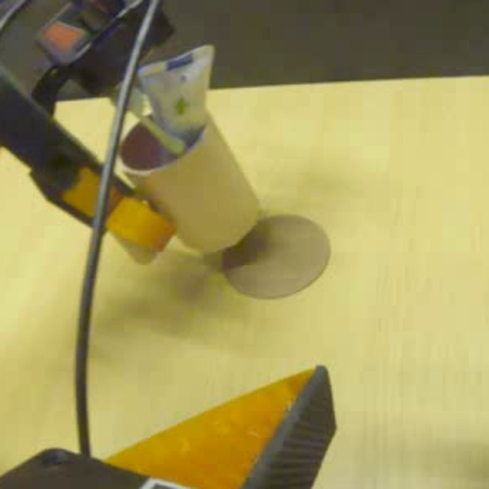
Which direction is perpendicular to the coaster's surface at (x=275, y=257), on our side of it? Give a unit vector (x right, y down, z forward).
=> x=-0.32, y=-0.62, z=-0.72
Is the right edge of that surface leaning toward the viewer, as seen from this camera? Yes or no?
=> yes
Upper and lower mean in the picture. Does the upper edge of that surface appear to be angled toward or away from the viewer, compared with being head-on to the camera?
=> away
